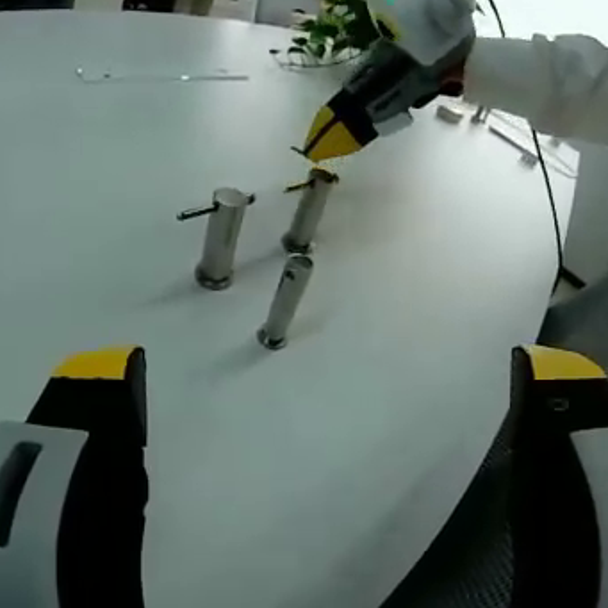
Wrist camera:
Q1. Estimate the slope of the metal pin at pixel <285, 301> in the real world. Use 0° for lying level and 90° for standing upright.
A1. 89°

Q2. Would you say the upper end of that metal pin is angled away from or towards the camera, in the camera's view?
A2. towards

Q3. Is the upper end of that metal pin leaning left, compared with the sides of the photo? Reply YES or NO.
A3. NO

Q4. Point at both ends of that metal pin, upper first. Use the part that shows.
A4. <304, 254> and <267, 348>

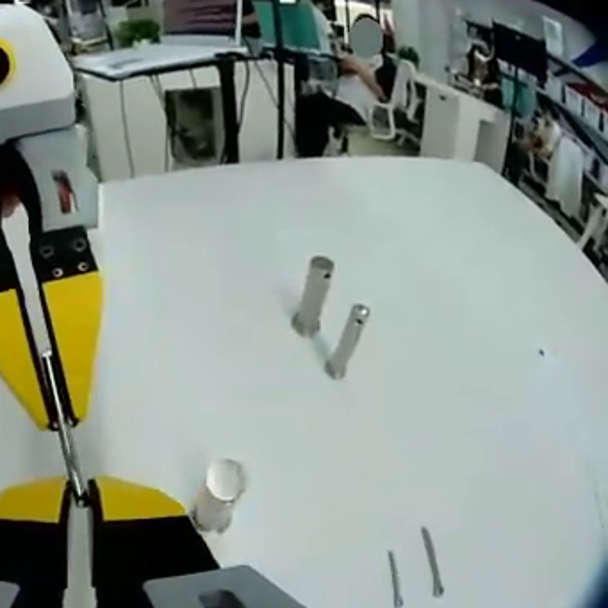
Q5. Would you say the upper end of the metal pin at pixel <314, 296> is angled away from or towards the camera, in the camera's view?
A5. towards

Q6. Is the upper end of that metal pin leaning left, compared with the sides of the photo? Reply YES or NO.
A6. NO

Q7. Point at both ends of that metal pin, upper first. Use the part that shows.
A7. <323, 257> and <302, 335>

